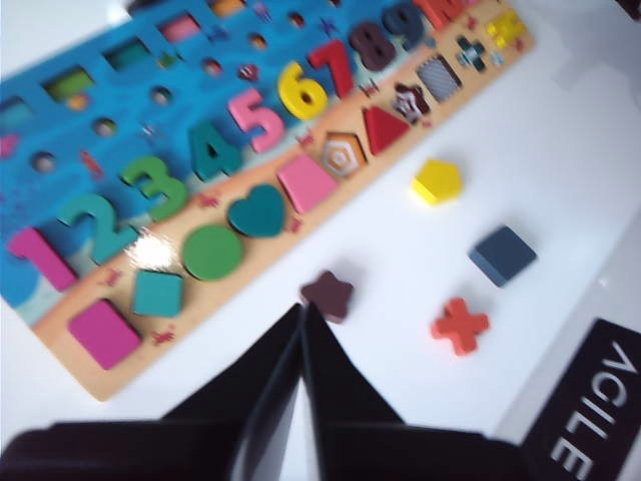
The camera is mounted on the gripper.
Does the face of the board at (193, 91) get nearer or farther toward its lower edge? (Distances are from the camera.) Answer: nearer
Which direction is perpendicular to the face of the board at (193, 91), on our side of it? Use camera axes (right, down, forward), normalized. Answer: x=0.30, y=-0.22, z=-0.93
